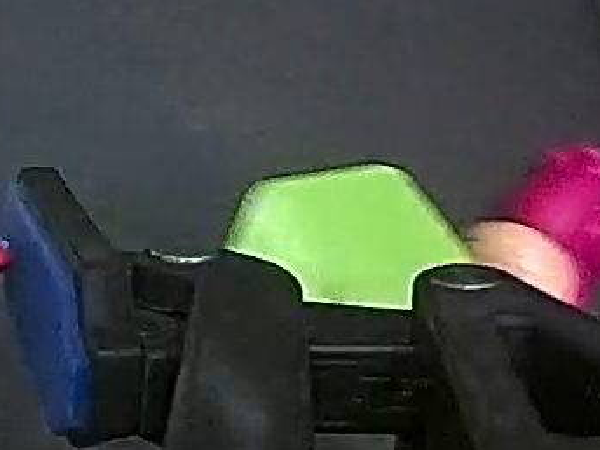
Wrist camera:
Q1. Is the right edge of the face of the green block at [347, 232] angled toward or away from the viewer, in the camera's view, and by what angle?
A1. 16 degrees away

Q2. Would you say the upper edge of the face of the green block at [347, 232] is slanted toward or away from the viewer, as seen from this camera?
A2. away

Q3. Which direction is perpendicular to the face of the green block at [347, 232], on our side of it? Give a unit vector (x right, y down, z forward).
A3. x=0.23, y=-0.19, z=-0.95

